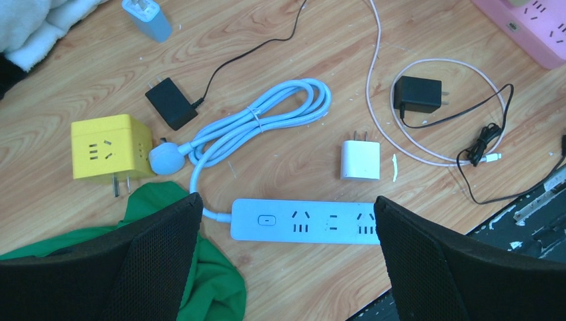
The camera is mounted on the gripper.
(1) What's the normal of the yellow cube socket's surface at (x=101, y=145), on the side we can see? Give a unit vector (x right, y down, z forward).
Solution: [0.05, -0.17, -0.98]
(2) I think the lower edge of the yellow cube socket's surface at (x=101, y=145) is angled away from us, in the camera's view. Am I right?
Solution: no
